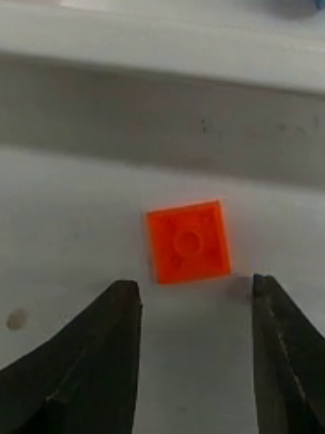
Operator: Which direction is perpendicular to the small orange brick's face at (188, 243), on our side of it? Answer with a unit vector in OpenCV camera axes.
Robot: x=-0.19, y=0.06, z=-0.98
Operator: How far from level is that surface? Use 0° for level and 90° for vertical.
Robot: 3 deg
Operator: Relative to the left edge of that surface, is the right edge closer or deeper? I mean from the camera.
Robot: closer
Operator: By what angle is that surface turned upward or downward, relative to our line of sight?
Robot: 6 deg down
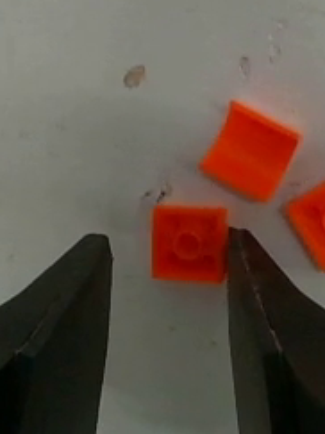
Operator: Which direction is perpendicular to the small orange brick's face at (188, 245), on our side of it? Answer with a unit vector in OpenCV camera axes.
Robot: x=-0.26, y=0.13, z=-0.96
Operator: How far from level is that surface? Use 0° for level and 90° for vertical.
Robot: 2 deg
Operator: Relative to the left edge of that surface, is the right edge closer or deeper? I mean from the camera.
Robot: closer
